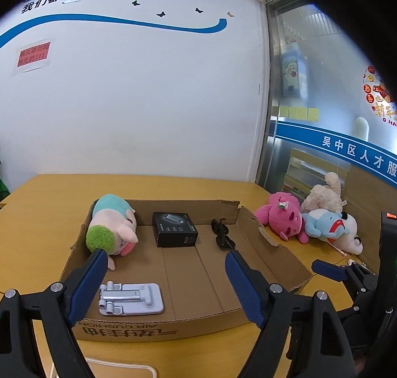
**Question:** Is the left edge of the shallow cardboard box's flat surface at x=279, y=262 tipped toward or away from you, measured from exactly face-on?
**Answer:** away

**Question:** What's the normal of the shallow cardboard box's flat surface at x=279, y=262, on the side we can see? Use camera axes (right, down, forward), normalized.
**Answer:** (-0.92, -0.10, -0.38)

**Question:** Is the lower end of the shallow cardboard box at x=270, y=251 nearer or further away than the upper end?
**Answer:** nearer

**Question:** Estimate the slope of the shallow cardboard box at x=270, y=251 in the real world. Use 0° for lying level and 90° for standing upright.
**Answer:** 1 deg

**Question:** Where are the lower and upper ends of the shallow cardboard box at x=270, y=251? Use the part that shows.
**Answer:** x=302, y=288 and x=236, y=214

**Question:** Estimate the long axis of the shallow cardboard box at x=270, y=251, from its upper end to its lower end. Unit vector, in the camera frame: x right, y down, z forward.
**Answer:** (0.33, 0.36, -0.88)

